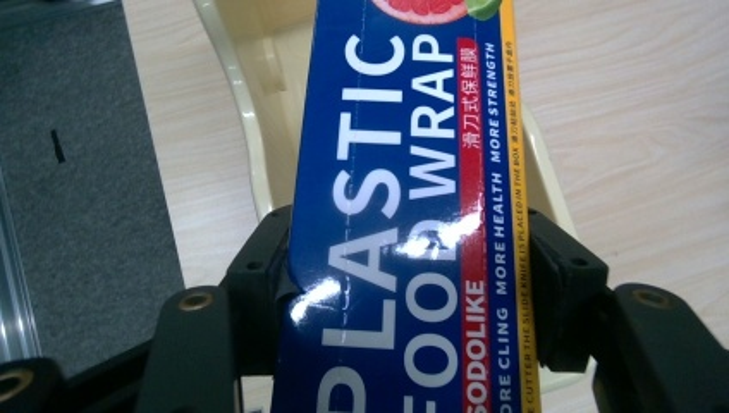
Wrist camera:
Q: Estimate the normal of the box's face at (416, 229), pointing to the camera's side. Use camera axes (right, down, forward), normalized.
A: x=0.01, y=-0.31, z=-0.95
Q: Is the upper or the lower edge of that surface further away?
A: Upper
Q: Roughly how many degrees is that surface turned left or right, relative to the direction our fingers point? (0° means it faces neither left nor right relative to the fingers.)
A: 1° right
